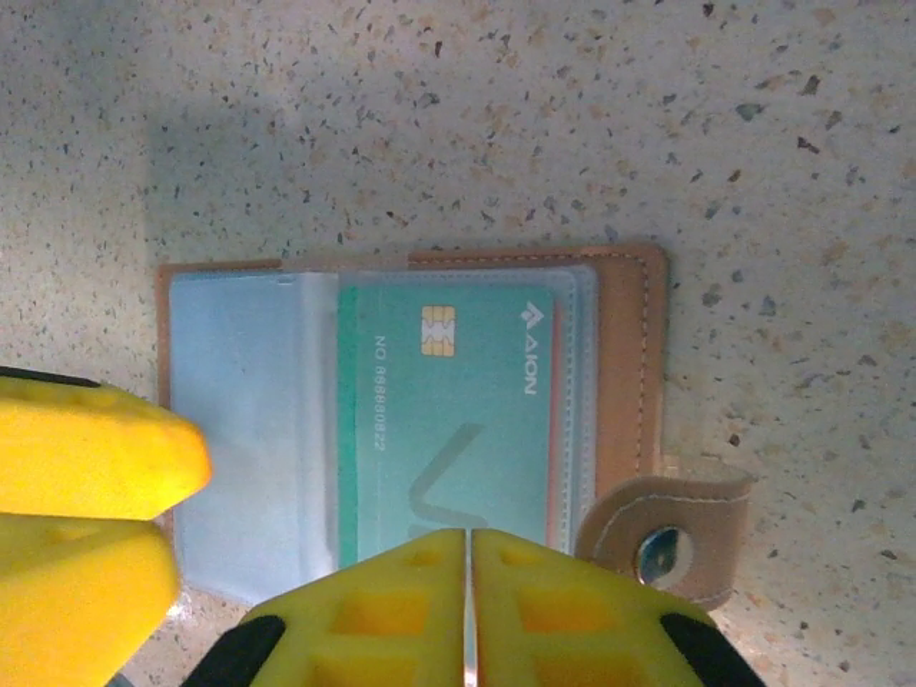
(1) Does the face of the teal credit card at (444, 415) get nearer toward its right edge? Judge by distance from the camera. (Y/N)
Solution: Y
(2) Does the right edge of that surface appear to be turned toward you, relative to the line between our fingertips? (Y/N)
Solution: Y
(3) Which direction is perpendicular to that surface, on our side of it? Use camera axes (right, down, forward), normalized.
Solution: x=-0.49, y=0.03, z=-0.87
